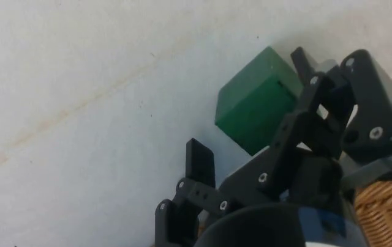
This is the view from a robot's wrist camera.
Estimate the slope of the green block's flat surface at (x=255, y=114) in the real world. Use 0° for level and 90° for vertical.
7°
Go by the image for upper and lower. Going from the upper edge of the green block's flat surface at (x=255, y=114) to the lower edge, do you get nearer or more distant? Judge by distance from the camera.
More distant
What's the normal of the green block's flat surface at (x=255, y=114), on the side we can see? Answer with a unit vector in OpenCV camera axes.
(-0.22, 0.49, -0.84)
